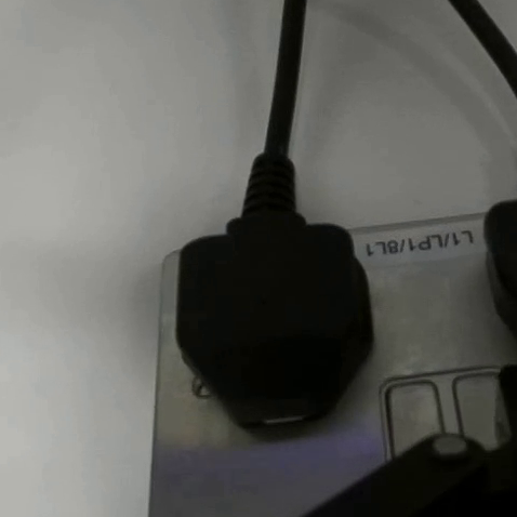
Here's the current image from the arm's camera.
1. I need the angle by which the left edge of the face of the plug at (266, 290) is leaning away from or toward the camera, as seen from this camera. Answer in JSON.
{"direction": "away", "degrees": 12}
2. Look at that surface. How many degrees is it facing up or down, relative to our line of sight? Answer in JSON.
{"direction": "up", "degrees": 33}
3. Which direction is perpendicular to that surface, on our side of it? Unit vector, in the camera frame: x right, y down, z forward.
[-0.18, -0.58, -0.80]
